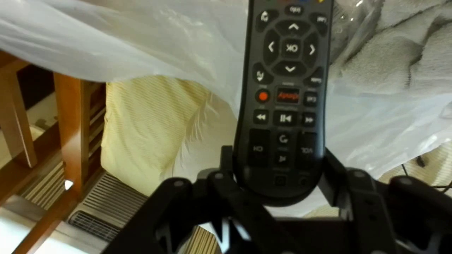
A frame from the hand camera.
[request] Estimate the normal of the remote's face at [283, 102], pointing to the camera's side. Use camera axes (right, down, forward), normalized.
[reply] (-0.05, 0.06, -1.00)
